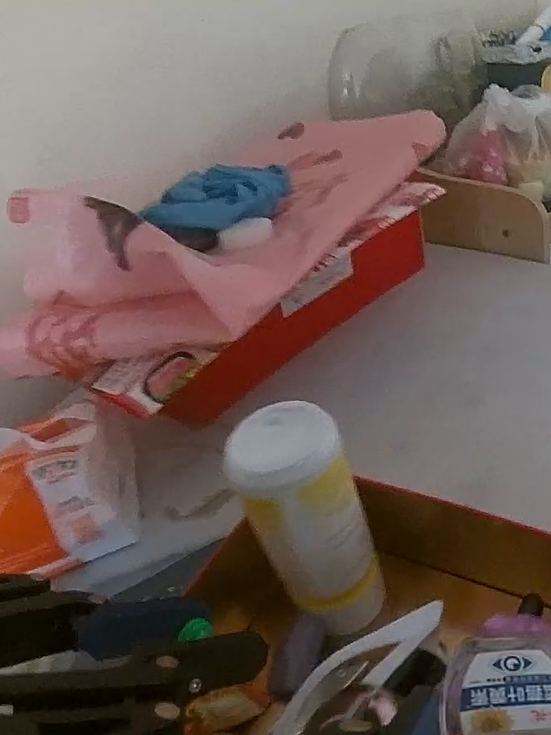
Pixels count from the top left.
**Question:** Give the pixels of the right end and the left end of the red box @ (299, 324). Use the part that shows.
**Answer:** (433, 233) and (175, 426)

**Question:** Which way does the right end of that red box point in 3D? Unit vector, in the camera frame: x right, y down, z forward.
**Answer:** [0.70, -0.56, 0.44]

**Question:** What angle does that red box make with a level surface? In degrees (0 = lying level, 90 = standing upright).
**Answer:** 2°.

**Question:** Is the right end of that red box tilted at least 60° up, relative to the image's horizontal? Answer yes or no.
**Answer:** No.

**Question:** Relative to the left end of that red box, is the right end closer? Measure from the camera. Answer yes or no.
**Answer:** No.

